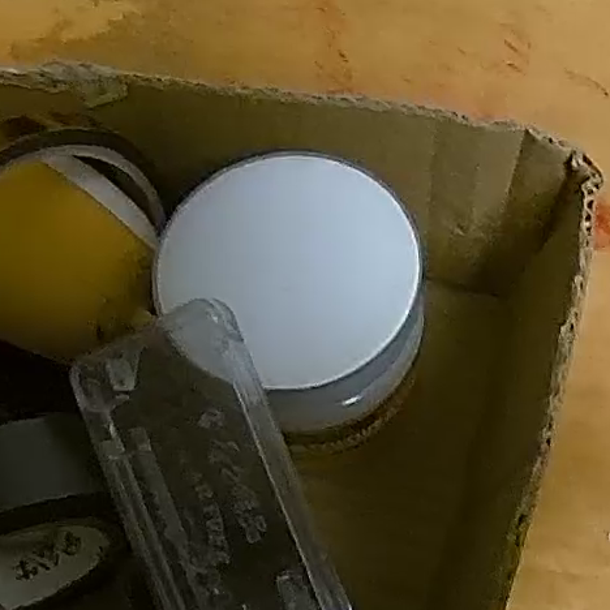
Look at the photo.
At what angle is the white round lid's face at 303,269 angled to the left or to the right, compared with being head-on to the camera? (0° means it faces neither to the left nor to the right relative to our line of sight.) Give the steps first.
Normal (right, down, forward): [-0.11, -0.40, -0.91]
Result: to the left by 7°
